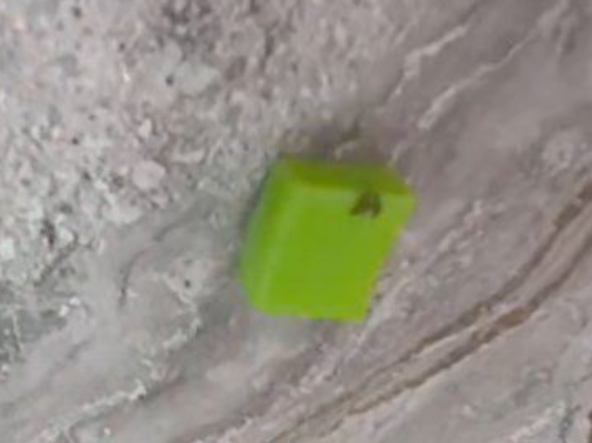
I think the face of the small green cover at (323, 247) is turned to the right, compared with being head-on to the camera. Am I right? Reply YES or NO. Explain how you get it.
Normal (right, down, forward): [0.31, 0.54, -0.78]
Result: YES
